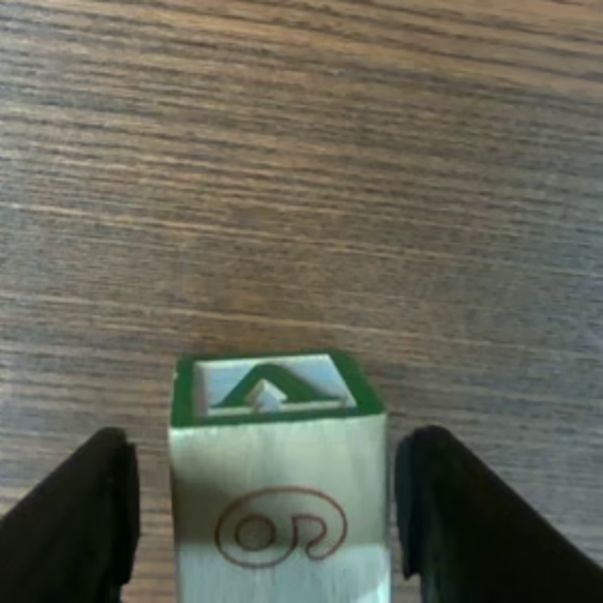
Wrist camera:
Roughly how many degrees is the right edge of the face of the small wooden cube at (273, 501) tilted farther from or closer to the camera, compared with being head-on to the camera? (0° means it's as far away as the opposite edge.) 5 degrees farther from the camera
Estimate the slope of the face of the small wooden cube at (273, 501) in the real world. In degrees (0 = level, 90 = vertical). 2 degrees
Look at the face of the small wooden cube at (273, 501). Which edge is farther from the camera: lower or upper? the lower edge
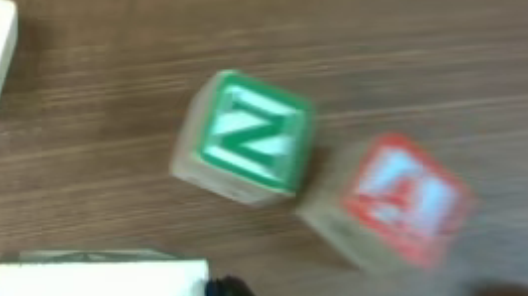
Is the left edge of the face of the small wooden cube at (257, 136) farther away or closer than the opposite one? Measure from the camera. closer
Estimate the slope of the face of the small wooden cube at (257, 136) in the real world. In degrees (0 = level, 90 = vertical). 6 degrees
